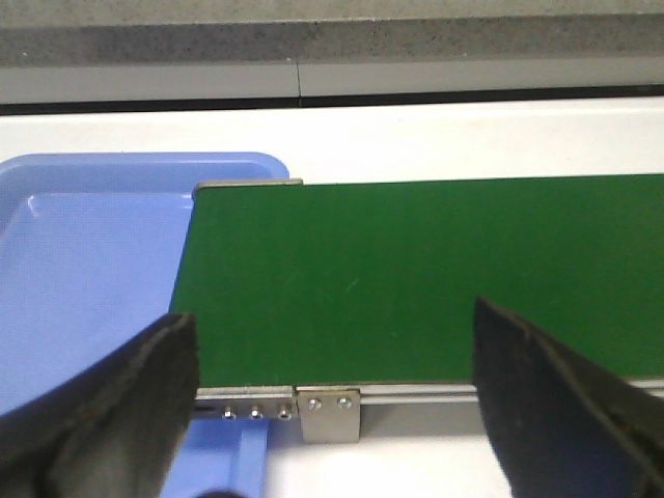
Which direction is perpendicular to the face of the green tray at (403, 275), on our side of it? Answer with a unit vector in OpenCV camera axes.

[-0.03, -0.63, -0.78]

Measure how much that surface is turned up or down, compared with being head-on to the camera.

up by 36°

